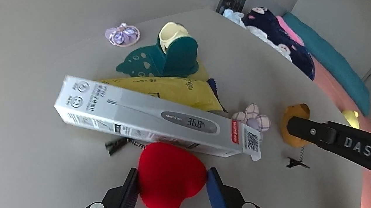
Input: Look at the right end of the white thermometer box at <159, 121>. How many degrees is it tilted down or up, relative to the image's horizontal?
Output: Down by 14°.
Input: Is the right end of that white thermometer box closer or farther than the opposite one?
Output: Farther.
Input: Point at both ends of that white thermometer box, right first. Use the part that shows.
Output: <263, 147> and <55, 97>
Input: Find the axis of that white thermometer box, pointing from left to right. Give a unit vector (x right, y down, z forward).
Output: (0.94, 0.26, 0.23)
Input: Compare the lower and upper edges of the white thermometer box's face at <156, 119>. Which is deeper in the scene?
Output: Upper.
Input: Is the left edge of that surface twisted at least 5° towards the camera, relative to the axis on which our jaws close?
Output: Yes.
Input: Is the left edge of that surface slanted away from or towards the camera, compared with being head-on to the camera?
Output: Towards.
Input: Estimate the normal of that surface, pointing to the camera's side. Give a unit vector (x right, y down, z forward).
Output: (0.32, -0.39, -0.86)
